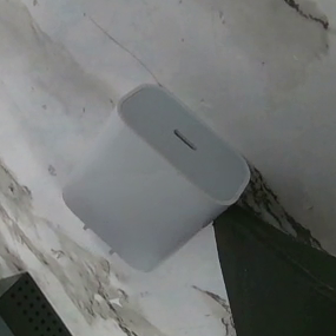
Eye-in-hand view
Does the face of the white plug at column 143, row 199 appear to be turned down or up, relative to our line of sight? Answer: Down.
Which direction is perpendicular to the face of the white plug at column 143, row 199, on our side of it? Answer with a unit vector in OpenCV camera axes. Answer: (-0.28, 0.48, -0.83)
